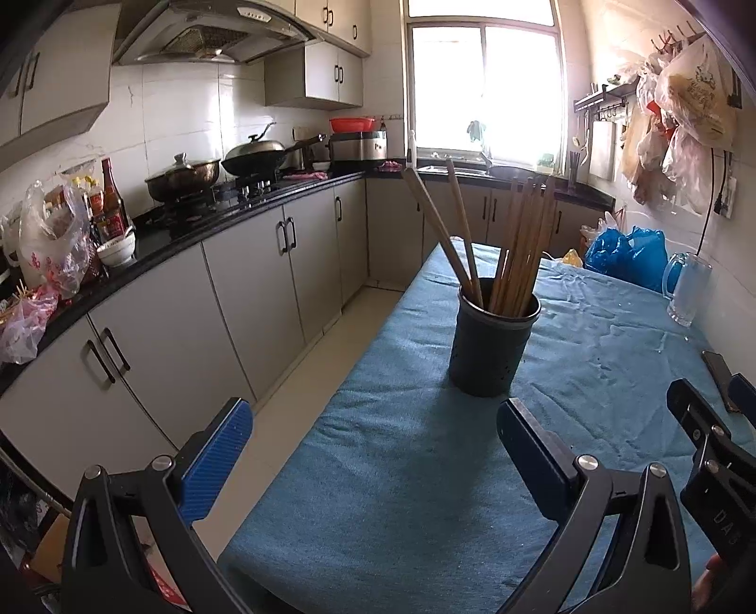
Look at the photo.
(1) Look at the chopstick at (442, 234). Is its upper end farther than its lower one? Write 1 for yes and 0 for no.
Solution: 0
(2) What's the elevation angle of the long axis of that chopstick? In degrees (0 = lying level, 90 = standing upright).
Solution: 60°
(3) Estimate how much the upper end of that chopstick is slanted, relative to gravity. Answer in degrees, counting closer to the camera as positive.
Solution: 2
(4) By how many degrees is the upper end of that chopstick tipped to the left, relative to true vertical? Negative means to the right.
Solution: 30
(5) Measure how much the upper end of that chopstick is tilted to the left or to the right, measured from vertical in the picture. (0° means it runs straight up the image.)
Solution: 27° left
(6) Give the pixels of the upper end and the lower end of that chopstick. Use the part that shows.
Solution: (406, 168) and (474, 302)
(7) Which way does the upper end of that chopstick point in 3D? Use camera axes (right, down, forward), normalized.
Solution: x=-0.50, y=-0.78, z=-0.39
